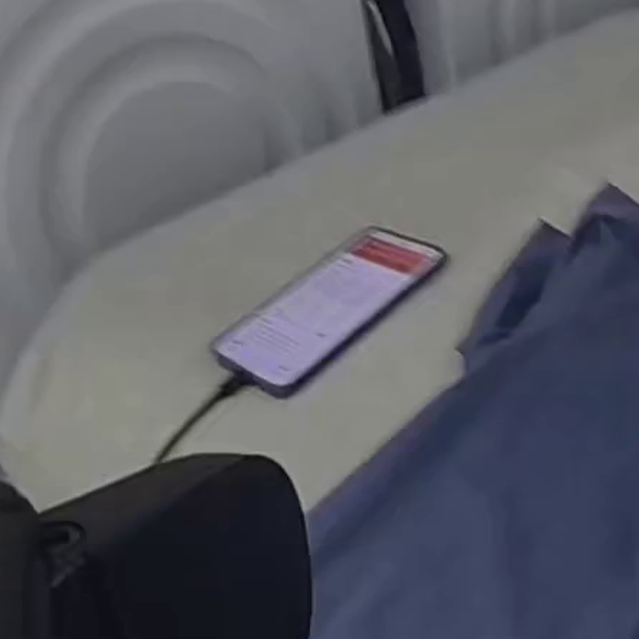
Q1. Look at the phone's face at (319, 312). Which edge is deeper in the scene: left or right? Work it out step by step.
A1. Normal (right, down, forward): (-0.27, -0.79, -0.55)
Result: left

